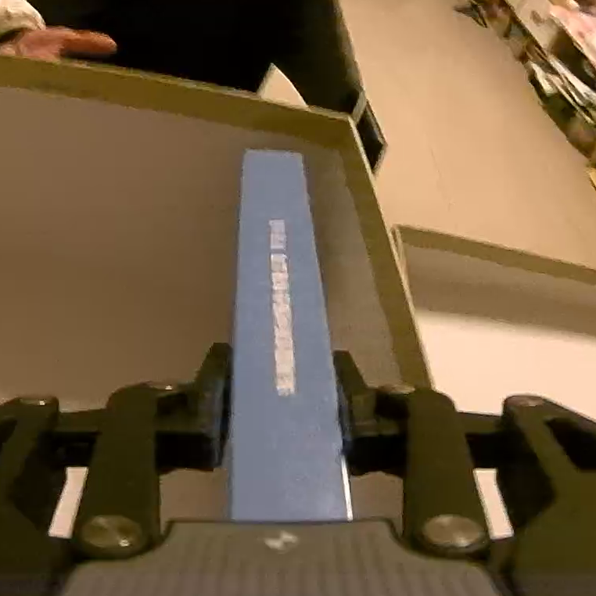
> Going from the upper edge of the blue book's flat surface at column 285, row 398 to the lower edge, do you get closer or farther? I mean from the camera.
closer
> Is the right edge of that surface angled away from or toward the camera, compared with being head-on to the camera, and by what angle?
away by 3 deg
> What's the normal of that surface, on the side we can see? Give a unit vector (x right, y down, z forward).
x=0.05, y=-0.79, z=-0.61
